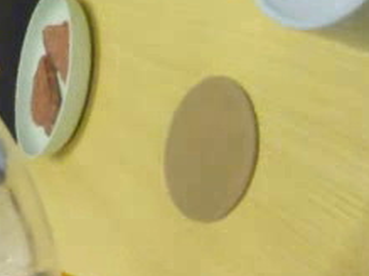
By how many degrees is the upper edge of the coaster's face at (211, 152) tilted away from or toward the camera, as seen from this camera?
6° away
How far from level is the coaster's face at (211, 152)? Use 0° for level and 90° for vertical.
2°
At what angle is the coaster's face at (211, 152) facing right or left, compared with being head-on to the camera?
54° left
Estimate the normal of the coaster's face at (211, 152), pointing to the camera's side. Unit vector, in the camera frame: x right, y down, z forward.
x=-0.84, y=-0.08, z=-0.54
